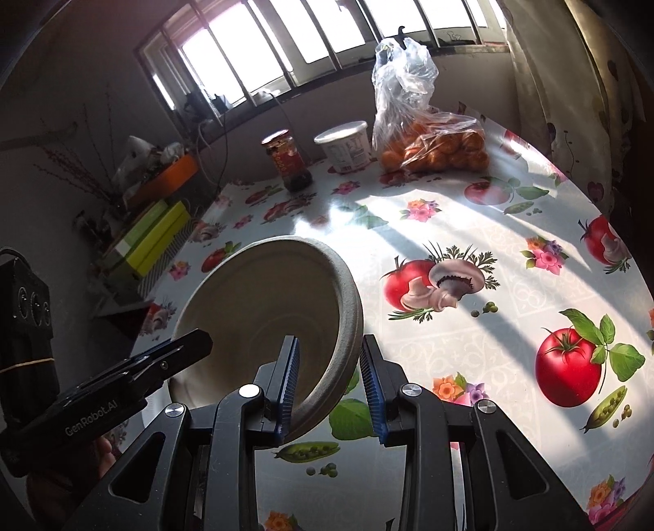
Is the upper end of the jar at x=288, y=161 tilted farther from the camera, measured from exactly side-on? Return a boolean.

false

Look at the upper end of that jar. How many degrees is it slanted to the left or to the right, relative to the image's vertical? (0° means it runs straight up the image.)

left by 24°

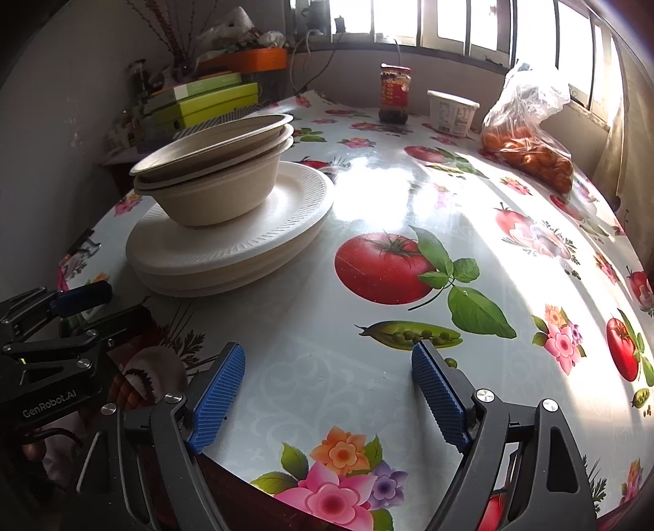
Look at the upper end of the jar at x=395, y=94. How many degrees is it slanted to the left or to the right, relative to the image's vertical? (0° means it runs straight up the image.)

right by 3°

